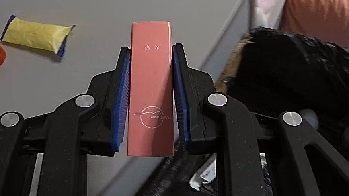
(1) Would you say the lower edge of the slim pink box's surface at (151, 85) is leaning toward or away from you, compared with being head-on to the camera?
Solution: Toward
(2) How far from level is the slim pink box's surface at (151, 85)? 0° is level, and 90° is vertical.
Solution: 10 degrees
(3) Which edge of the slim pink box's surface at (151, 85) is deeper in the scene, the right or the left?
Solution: Left
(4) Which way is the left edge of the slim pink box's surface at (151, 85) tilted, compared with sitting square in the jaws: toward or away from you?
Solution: Away
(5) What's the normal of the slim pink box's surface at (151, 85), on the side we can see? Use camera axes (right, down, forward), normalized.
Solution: x=-0.08, y=-0.20, z=-0.98
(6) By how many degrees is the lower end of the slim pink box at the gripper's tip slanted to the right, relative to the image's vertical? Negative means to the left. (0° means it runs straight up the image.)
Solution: -2
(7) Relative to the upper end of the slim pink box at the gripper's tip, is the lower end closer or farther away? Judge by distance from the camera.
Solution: Closer
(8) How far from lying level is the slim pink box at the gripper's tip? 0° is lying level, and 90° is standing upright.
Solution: 7 degrees
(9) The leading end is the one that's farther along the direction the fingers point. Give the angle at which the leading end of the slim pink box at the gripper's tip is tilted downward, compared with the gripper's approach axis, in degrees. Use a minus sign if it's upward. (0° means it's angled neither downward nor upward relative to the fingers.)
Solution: -39
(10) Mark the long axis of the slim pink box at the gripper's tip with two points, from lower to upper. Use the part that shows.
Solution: (148, 156) and (153, 21)
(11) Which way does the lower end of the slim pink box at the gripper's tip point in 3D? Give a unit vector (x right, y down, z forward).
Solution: x=0.00, y=0.98, z=-0.20
